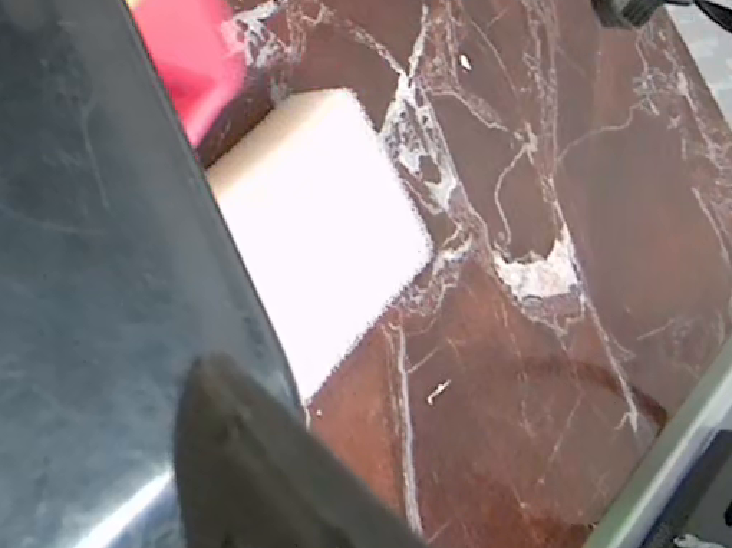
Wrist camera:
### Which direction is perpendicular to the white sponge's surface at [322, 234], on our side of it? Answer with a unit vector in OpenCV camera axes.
x=0.79, y=-0.07, z=-0.60

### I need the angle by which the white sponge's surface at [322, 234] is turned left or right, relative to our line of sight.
51° right.

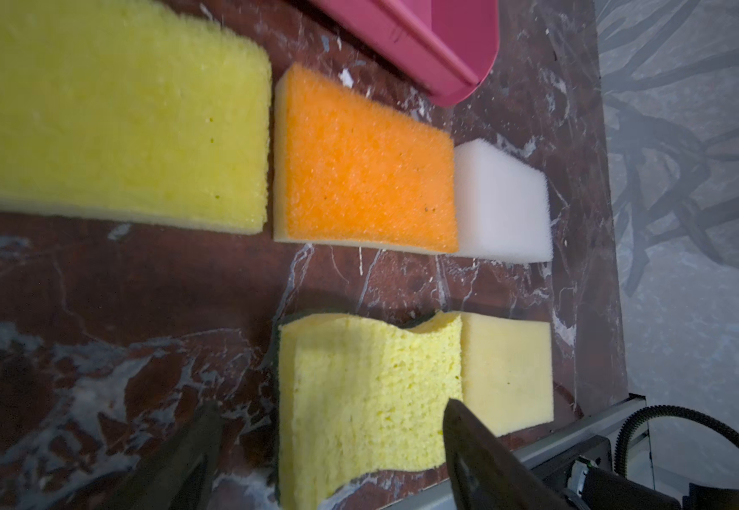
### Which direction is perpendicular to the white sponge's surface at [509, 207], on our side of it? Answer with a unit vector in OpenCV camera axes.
x=0.64, y=-0.08, z=-0.76

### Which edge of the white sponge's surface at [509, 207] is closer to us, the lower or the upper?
The lower edge.

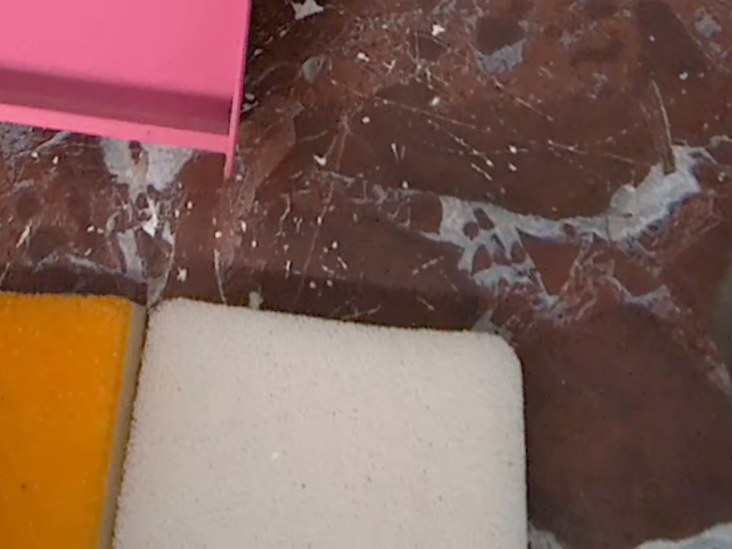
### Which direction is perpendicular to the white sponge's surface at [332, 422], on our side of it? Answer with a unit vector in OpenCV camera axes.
x=-0.18, y=-0.18, z=-0.97

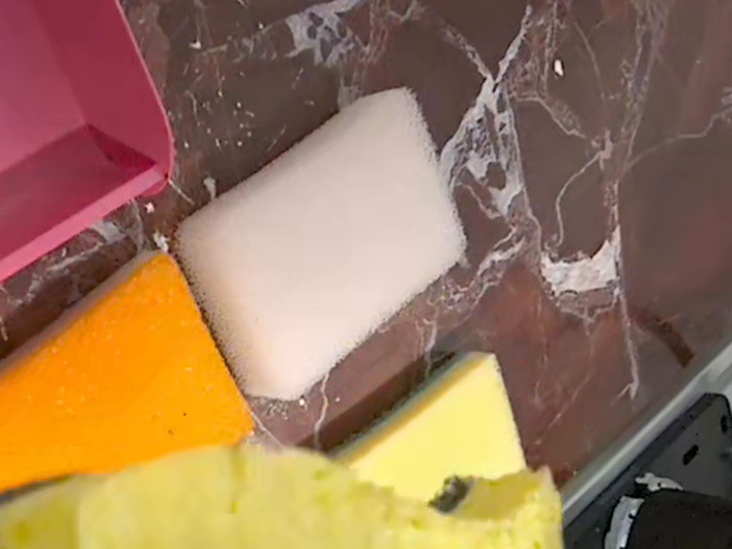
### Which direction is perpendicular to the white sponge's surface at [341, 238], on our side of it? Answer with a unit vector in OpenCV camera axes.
x=0.65, y=0.00, z=-0.76

